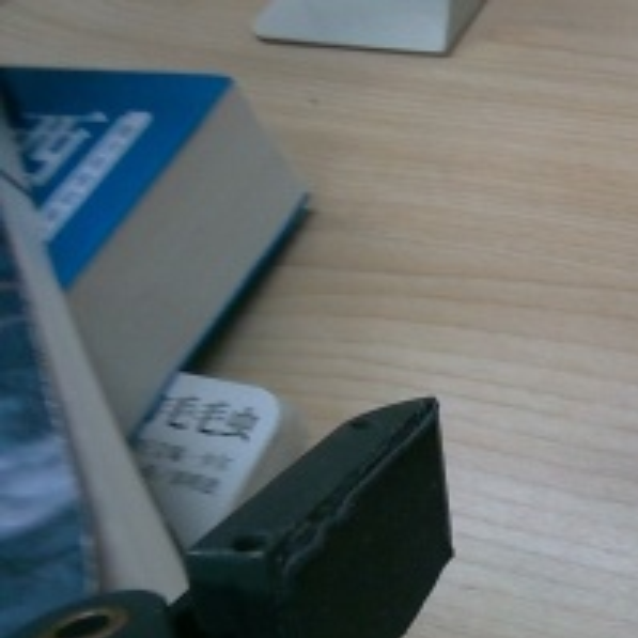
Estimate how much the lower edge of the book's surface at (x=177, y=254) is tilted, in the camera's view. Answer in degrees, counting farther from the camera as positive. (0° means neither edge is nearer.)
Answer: 6
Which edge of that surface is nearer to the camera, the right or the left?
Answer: The left edge.
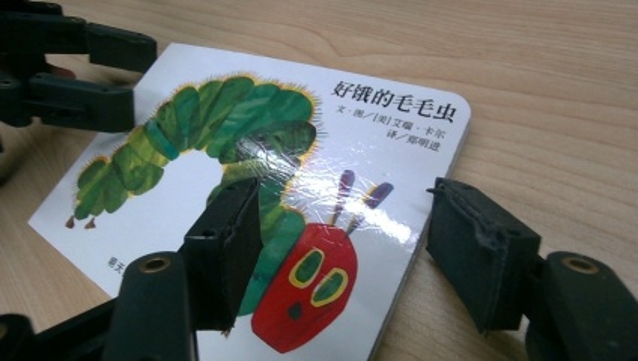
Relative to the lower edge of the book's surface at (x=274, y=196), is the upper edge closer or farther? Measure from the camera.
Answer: Farther.
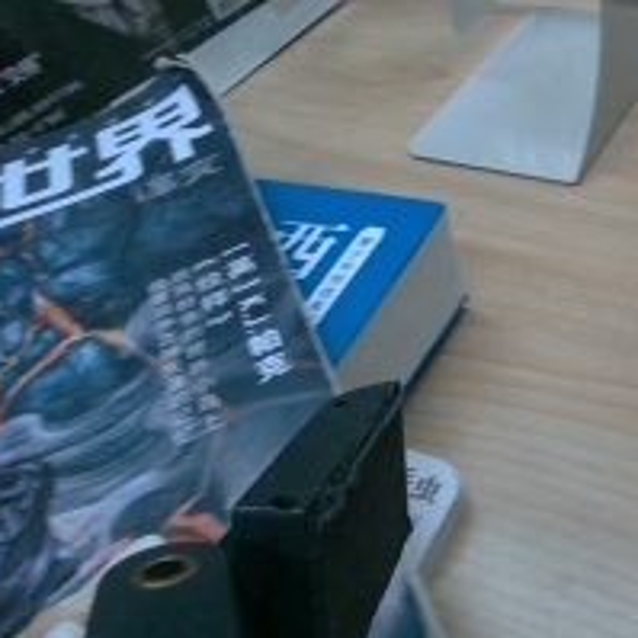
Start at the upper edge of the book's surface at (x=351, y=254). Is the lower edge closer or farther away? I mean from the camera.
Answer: Closer.
